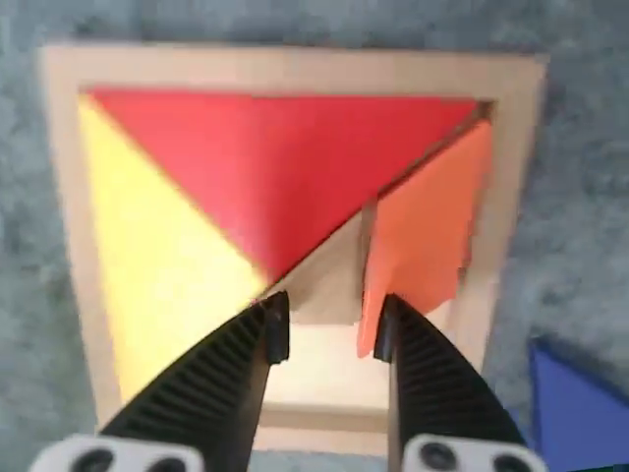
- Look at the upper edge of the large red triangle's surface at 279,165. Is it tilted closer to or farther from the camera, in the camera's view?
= closer to the camera
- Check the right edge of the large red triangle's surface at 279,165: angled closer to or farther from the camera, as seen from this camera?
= closer to the camera
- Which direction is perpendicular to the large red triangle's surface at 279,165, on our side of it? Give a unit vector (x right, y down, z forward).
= [-0.09, 0.35, -0.93]
